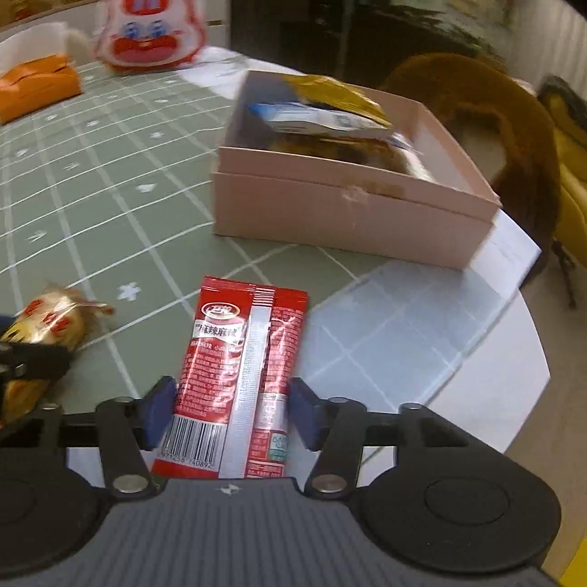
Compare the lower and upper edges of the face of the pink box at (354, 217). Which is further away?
Lower
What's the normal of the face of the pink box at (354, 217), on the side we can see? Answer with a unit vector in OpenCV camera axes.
x=-0.03, y=0.76, z=-0.65
